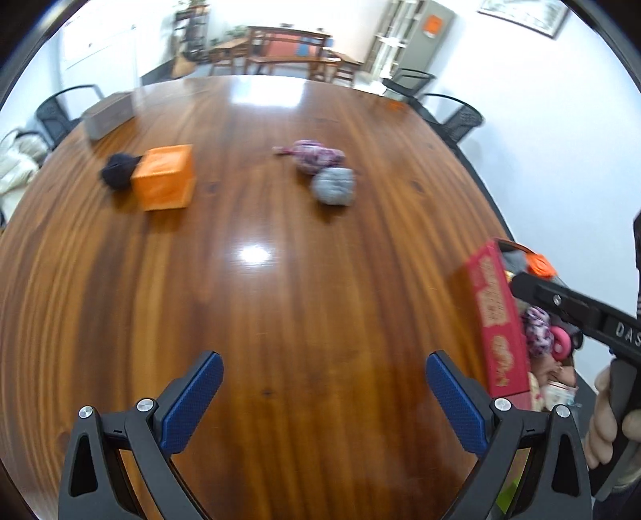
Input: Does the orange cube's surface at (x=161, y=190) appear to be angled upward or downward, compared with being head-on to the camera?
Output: Downward
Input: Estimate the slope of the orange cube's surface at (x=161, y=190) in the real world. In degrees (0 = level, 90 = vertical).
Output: 89 deg
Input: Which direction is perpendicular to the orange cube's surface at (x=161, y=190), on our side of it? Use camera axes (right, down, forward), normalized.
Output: (0.15, 0.84, -0.53)
